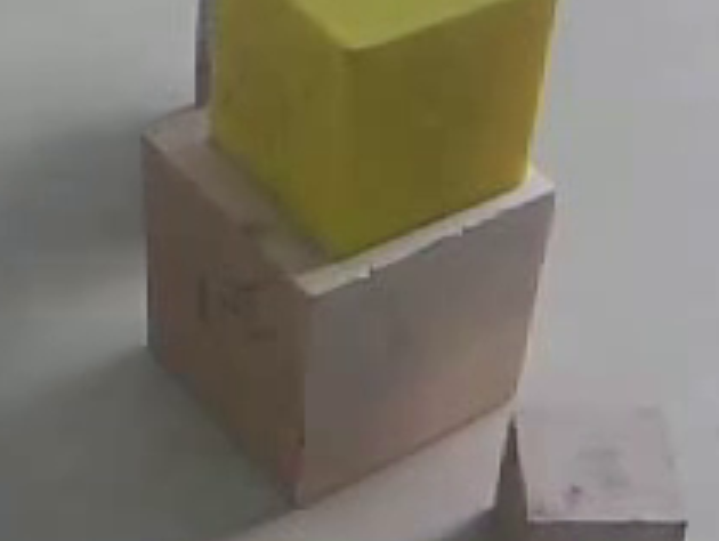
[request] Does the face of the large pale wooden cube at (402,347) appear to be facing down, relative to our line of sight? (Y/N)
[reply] Y
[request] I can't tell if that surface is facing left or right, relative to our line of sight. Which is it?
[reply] Right.
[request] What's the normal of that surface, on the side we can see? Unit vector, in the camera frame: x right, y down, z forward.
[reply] (0.60, 0.55, -0.58)
